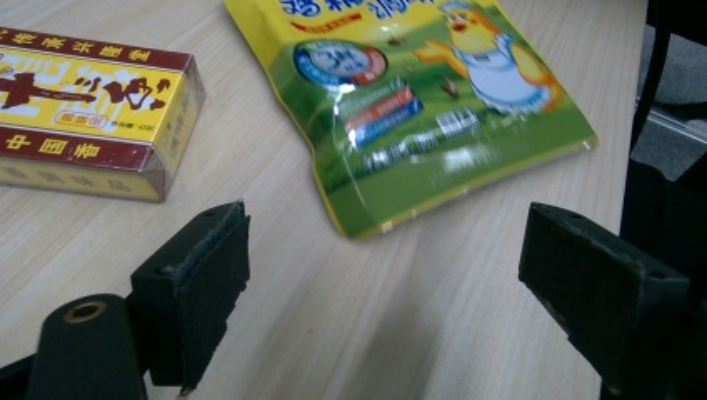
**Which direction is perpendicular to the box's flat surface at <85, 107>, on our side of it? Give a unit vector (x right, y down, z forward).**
[0.12, -0.47, -0.88]

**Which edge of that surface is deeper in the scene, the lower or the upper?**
The upper edge

